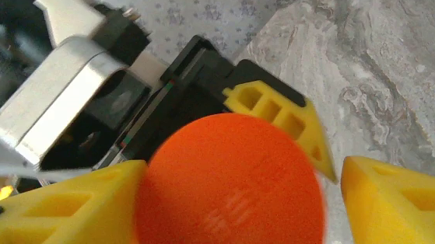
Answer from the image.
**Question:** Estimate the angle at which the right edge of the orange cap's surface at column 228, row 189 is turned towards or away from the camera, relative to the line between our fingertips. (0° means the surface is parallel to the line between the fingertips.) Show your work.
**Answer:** Normal (right, down, forward): (-0.16, -0.20, -0.97)
Line between the fingertips: (1.00, -0.01, -0.09)
Result: towards by 4°

